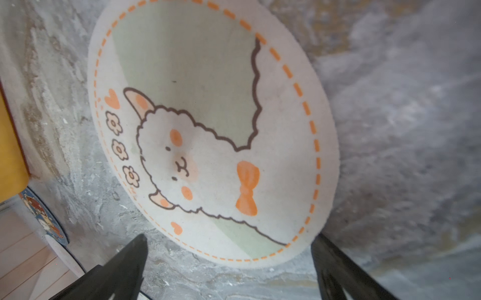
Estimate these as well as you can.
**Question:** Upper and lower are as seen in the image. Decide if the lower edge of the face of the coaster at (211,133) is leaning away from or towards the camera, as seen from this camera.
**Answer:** Away from the camera.

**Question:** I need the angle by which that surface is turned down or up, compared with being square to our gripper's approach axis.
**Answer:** 0 degrees.

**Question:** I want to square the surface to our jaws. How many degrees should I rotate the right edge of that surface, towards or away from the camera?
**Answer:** Turn it away from the camera by 25 degrees.

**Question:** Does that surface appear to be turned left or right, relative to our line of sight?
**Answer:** Left.

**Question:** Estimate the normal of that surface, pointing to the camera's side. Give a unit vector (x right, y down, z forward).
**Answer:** (-0.38, 0.42, -0.82)

